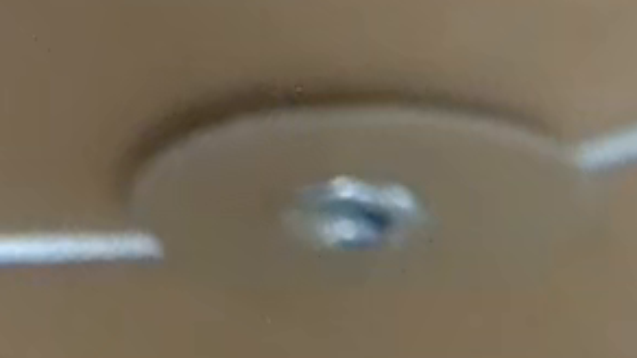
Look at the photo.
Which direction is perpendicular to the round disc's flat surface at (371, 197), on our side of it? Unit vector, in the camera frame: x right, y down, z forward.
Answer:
[0.13, 0.80, -0.59]
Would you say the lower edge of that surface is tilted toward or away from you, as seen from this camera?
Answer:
Away.
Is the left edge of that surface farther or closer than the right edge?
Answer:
Closer.
